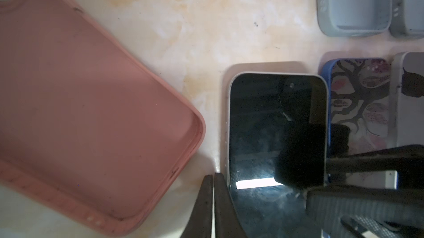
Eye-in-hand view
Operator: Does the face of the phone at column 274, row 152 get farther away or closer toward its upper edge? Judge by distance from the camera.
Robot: Closer
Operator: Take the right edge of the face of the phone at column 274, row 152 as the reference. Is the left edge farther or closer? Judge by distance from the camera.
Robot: Closer
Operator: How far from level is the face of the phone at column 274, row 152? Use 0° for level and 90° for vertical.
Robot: 2 deg
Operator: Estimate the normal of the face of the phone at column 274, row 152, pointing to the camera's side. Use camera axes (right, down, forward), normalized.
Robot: [0.26, 0.16, -0.95]
